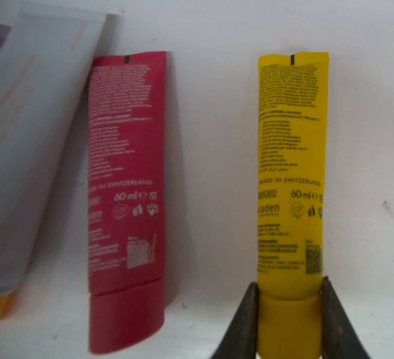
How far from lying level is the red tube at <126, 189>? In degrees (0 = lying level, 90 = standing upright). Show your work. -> Ends: upper <128, 39>; lower <125, 348>
Axis, lower to upper (right, down, forward): x=-0.06, y=-0.96, z=0.26
Up: x=-0.27, y=-0.13, z=-0.95
Result: 6 degrees.
